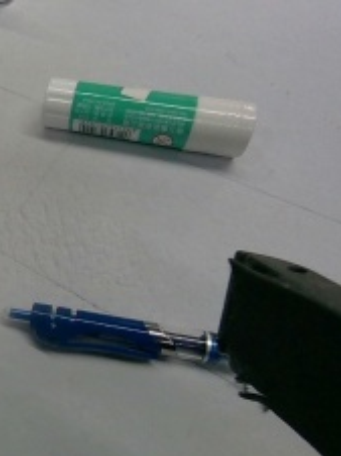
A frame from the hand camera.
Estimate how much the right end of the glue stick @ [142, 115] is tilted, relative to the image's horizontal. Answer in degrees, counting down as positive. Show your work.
Ends: right [252, 132]; left [44, 101]
Result: 9
